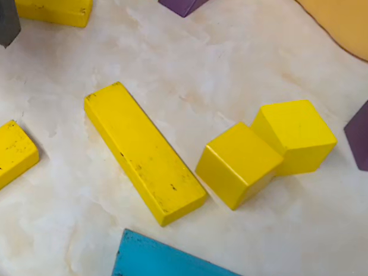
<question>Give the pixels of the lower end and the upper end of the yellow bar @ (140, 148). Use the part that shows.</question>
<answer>(187, 214) and (97, 88)</answer>
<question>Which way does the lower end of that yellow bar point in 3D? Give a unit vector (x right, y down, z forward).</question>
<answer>x=0.59, y=0.73, z=-0.35</answer>
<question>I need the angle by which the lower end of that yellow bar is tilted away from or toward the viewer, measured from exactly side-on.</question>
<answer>23 deg toward</answer>
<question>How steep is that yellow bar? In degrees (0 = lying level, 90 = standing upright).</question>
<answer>0 deg</answer>
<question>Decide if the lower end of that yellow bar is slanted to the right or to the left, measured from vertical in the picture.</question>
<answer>Right</answer>
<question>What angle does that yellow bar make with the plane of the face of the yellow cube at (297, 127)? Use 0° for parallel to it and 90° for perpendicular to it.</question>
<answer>1 deg</answer>
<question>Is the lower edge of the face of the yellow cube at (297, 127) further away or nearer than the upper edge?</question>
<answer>Nearer</answer>
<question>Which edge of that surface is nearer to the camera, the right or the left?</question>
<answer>Left</answer>
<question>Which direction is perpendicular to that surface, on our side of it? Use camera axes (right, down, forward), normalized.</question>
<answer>x=0.19, y=-0.55, z=-0.81</answer>
